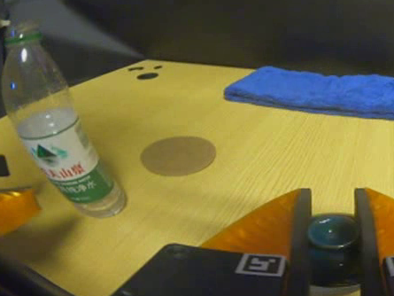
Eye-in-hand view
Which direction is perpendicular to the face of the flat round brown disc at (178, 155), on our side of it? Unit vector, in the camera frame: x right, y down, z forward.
(-0.12, -0.81, -0.57)

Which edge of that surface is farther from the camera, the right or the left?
Left.

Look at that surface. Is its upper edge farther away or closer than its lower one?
Farther away.

